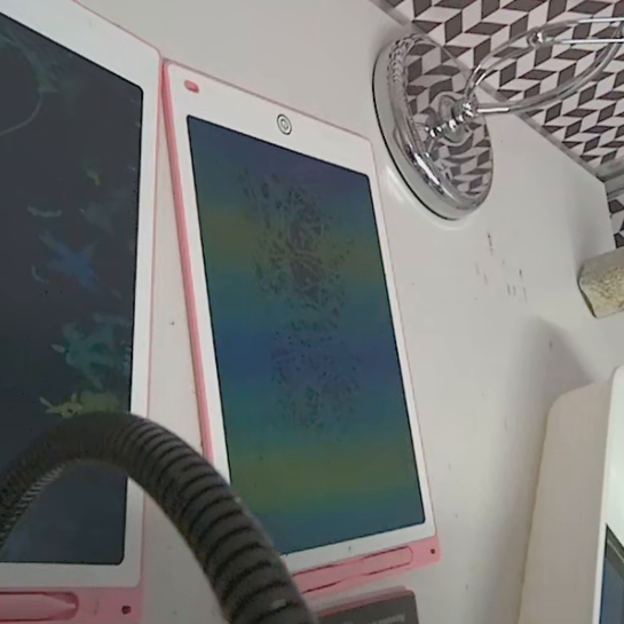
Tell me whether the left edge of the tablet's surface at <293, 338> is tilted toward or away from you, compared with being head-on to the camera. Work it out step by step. Normal (right, down, forward): (0.74, -0.25, -0.62)
Result: toward
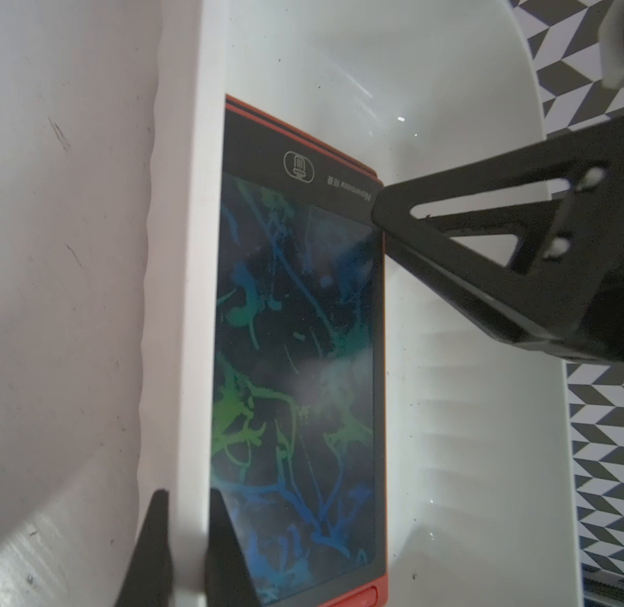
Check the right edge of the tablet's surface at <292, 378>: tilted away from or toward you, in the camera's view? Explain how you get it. Normal (right, down, forward): (0.74, -0.05, -0.67)
Result: away
